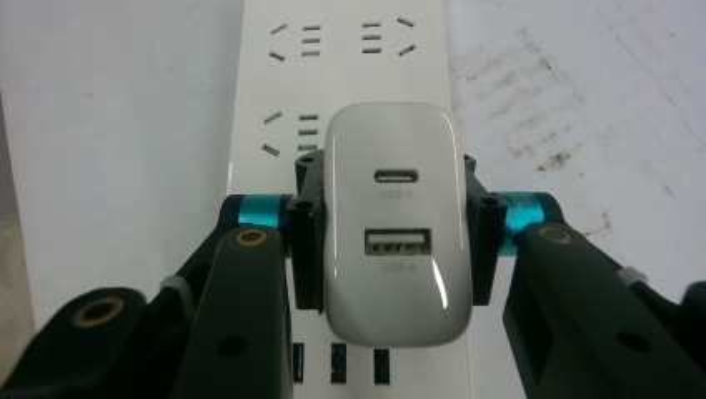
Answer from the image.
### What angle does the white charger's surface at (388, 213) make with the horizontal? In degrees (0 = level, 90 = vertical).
3°

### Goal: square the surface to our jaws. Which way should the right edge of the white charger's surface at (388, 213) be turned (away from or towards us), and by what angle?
Turn it 2° away from us

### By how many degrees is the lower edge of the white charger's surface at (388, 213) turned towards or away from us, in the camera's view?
12° towards us

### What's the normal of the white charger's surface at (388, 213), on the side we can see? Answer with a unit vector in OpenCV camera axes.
[-0.03, -0.24, -0.97]

